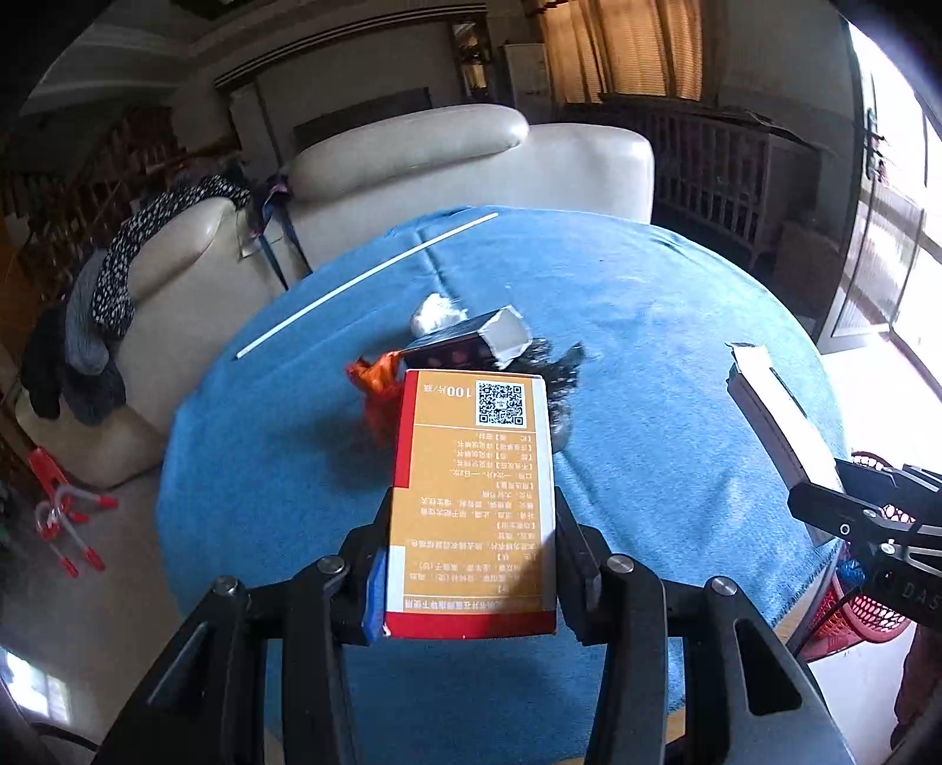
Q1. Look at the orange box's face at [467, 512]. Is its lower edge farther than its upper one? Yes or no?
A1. no

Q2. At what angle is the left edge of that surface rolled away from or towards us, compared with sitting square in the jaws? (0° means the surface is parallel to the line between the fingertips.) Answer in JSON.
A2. {"direction": "towards", "degrees": 7}

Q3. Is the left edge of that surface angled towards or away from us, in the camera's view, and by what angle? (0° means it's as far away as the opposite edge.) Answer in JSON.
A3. {"direction": "towards", "degrees": 7}

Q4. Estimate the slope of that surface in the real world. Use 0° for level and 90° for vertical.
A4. 21 degrees

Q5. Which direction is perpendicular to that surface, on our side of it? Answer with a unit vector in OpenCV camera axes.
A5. [0.13, -0.56, -0.82]

